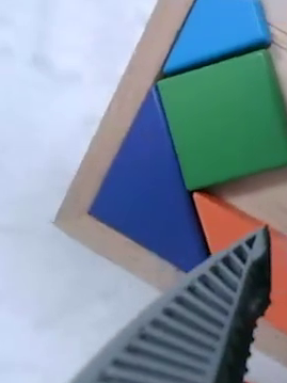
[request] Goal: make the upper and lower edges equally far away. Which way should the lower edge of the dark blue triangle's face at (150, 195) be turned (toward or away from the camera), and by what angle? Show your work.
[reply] Normal (right, down, forward): [-0.59, 0.18, -0.79]
Result: Turn it toward the camera by 13 deg
